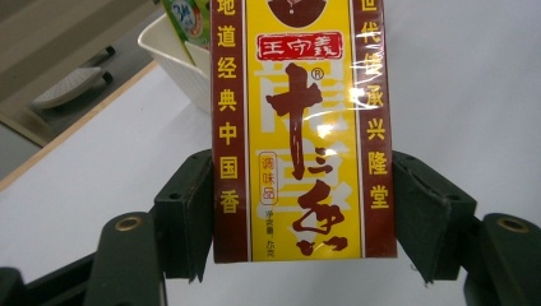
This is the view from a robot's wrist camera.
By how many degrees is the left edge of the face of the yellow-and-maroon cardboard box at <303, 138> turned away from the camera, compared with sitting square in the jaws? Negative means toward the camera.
1

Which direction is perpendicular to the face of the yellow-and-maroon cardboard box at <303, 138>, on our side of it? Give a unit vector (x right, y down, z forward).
[-0.01, -0.04, -1.00]

